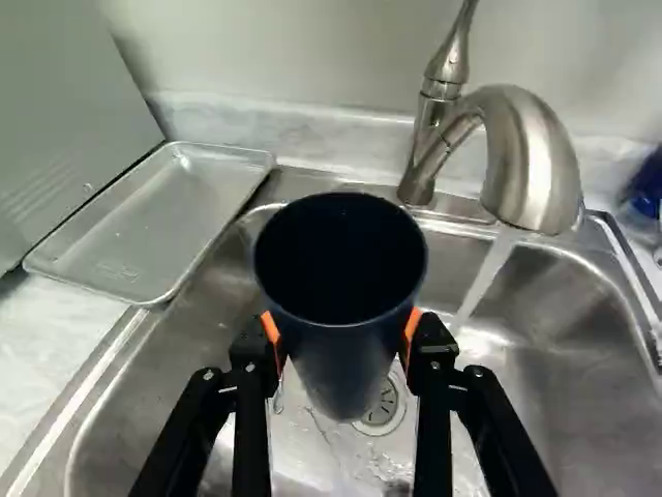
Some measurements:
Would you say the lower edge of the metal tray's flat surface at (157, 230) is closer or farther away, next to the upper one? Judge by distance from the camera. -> closer
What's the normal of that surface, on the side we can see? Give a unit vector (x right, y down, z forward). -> [-0.04, -0.65, -0.75]
